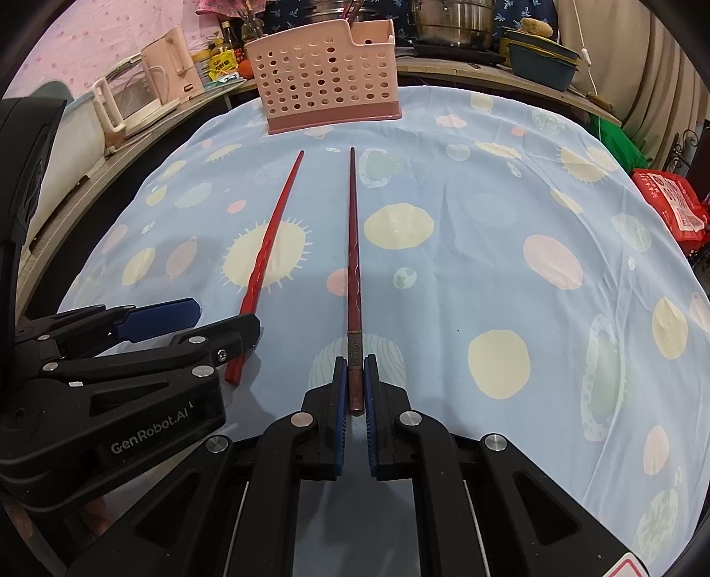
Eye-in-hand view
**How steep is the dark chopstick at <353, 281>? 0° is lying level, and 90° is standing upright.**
1 deg.

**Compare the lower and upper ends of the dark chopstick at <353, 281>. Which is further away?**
The upper end.

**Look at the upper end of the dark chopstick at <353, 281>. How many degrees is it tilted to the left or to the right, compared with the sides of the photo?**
To the left by 1 deg.

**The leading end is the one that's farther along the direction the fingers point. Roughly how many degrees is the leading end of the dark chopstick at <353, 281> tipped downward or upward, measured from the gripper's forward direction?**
Upward by 41 deg.

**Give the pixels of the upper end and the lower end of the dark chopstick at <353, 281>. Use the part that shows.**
<351, 147> and <356, 416>

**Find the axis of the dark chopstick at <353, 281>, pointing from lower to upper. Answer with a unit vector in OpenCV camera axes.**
[-0.02, -0.80, 0.60]

